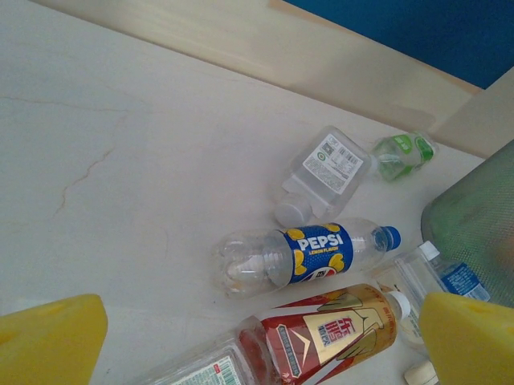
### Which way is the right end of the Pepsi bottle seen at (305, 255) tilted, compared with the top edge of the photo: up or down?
Up.

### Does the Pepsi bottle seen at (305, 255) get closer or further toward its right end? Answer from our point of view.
Further.

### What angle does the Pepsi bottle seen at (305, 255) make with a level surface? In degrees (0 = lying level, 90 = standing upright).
1°.

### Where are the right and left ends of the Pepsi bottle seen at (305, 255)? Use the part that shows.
(400, 236) and (215, 272)

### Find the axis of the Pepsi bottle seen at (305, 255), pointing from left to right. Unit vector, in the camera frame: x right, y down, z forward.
x=0.89, y=-0.07, z=0.44

